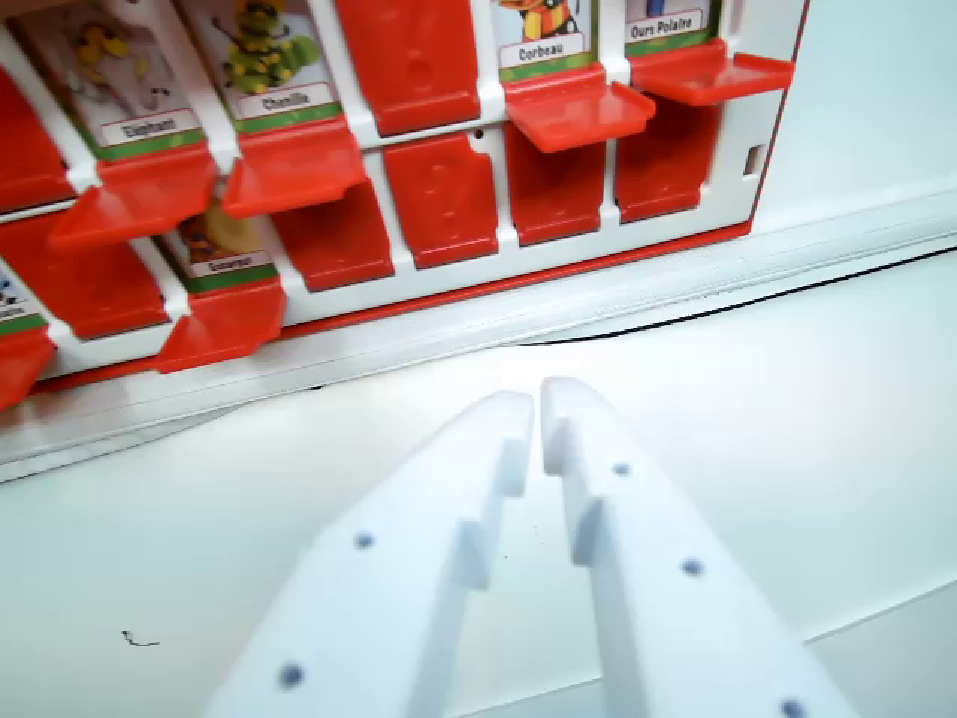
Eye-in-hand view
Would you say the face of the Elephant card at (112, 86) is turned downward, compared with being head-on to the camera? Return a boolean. true
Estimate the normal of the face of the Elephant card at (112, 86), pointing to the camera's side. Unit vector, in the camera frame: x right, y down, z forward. [0.23, 0.70, -0.67]
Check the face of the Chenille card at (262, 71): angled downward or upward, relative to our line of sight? downward
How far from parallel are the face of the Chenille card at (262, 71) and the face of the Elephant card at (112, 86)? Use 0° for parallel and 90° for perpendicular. 3°
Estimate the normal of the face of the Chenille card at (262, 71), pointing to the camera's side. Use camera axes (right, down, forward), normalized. [0.20, 0.69, -0.70]
